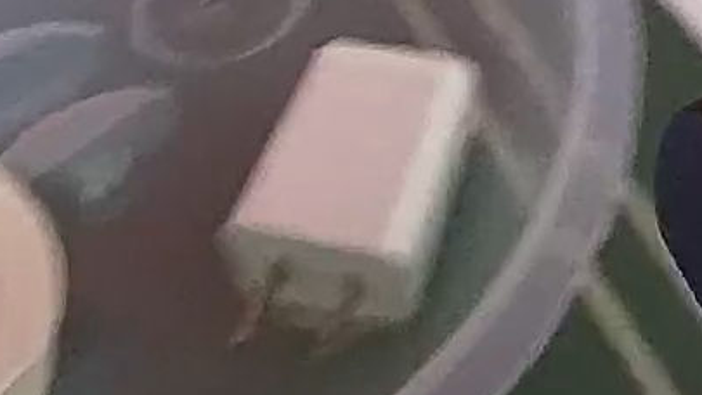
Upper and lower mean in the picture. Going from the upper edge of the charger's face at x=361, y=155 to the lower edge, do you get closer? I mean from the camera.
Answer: yes
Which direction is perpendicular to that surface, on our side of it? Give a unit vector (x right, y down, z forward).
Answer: x=-0.06, y=-0.56, z=-0.83
